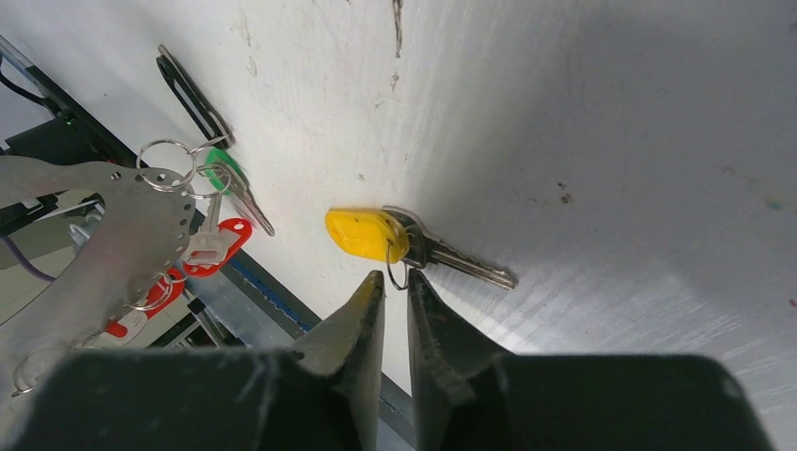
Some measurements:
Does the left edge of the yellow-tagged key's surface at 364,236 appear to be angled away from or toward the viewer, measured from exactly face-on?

away

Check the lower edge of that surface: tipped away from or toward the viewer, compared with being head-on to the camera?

away

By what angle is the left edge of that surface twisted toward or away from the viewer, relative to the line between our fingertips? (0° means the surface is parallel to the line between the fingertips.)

44° away

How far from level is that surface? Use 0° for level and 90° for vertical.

7°

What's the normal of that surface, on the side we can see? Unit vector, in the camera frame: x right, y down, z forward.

x=-0.69, y=0.49, z=-0.53

